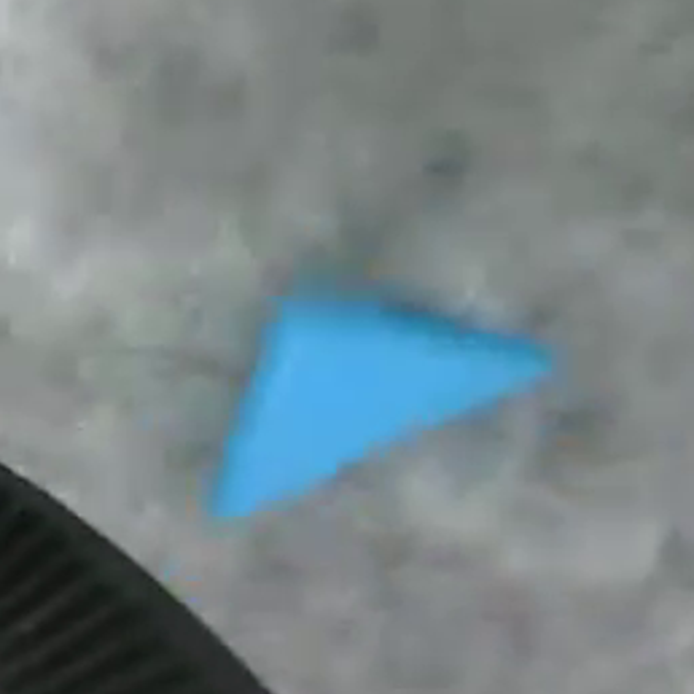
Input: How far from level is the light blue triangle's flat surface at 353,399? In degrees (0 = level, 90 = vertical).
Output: 2 degrees.
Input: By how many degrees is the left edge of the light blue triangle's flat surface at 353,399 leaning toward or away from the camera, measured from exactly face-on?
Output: 14 degrees toward the camera.
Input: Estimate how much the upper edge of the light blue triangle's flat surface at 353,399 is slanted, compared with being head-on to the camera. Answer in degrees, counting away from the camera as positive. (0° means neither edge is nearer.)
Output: -32
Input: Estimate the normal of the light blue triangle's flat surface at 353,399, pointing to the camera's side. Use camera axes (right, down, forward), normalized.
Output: x=0.21, y=0.48, z=-0.85
